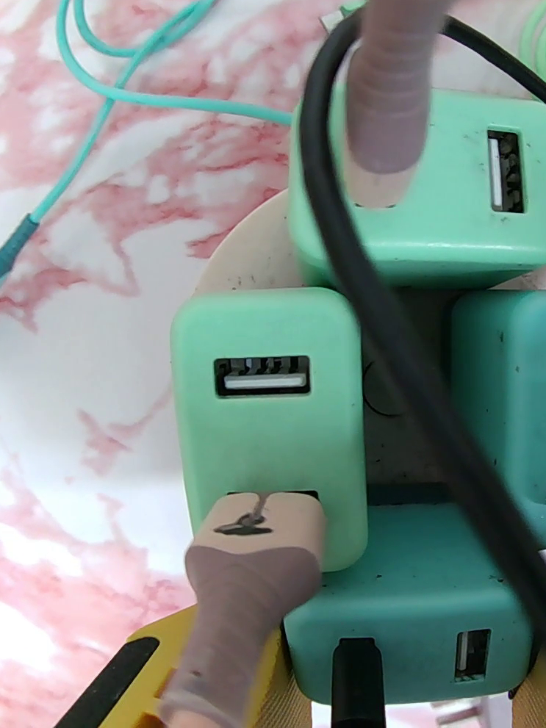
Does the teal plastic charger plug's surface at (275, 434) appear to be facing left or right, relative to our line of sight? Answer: left
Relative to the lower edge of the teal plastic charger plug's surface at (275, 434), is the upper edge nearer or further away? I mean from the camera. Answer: nearer
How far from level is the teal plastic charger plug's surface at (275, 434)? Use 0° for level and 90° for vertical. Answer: 4°
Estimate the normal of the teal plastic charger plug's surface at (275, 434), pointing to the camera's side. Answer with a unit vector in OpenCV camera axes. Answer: (-0.16, 0.11, -0.98)
